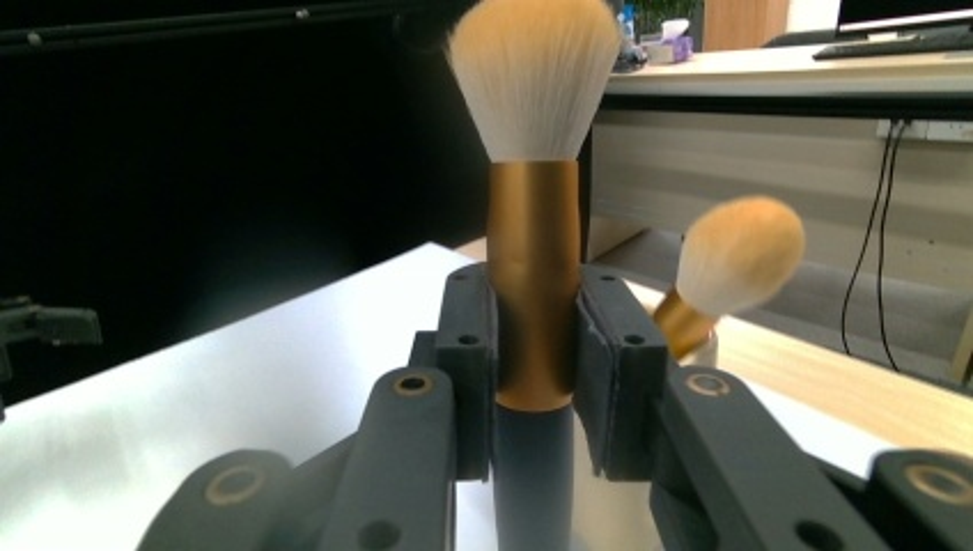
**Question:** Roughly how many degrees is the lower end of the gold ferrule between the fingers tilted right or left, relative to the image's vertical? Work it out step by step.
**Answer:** Ends: lower (541, 410); upper (531, 162)
Result: 2 degrees right

